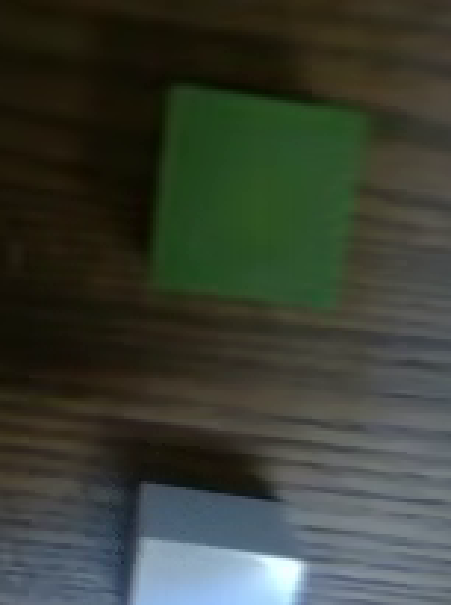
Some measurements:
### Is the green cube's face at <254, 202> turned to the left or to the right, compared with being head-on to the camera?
right

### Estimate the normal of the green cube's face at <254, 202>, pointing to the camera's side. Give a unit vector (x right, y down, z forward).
(0.11, 0.13, -0.98)

